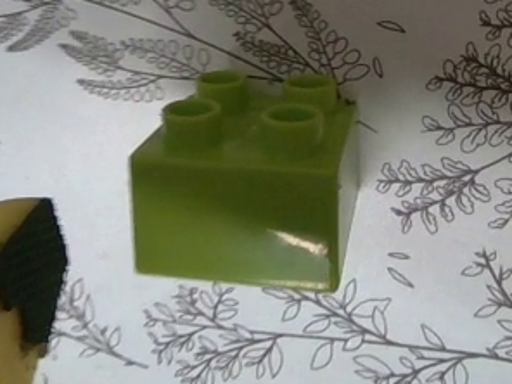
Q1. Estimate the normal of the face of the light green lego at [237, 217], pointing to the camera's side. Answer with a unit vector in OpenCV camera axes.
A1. [-0.23, 0.42, -0.88]

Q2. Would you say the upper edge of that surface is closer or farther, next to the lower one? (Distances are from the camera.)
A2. Closer

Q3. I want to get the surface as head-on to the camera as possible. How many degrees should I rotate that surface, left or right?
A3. Turn it 17 degrees right

